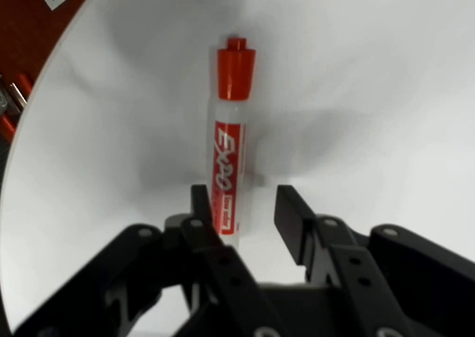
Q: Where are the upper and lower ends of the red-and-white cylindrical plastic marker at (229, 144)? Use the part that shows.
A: (234, 37) and (225, 245)
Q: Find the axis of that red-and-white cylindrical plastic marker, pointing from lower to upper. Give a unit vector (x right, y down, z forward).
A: (0.05, -0.94, -0.35)
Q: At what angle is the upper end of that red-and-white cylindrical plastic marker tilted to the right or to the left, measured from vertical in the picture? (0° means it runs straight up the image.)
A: Right by 2 degrees
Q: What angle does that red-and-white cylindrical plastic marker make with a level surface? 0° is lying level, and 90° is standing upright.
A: 3 degrees
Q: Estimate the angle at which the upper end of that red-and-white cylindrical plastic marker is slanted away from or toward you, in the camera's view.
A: Toward by 18 degrees
